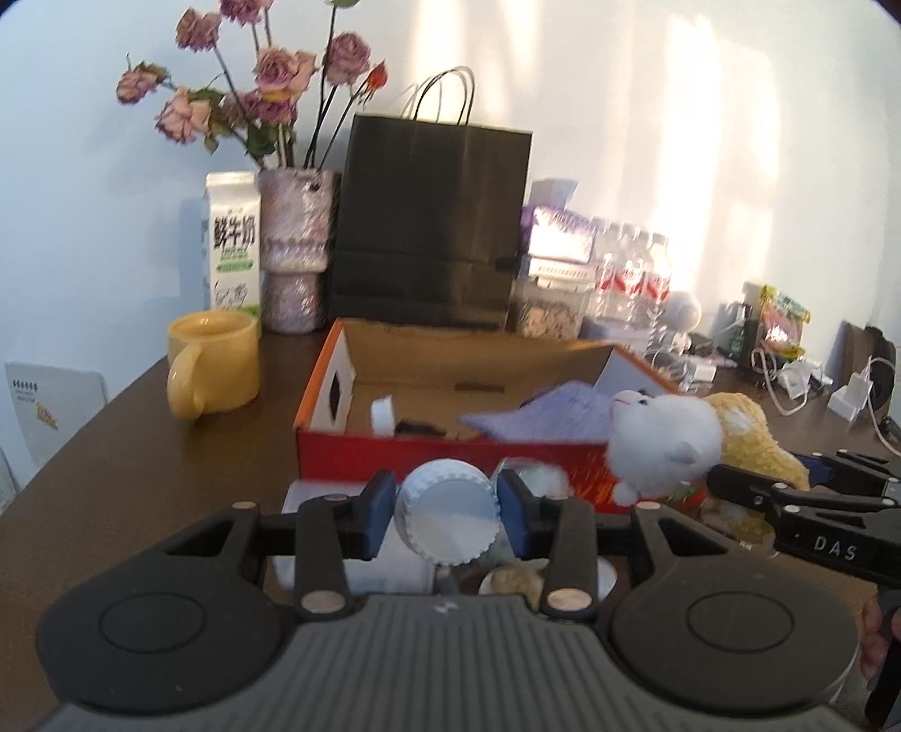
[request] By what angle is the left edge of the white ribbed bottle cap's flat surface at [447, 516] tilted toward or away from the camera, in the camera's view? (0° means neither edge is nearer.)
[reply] 6 degrees toward
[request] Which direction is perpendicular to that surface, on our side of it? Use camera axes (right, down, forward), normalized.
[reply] x=0.11, y=0.00, z=-0.99
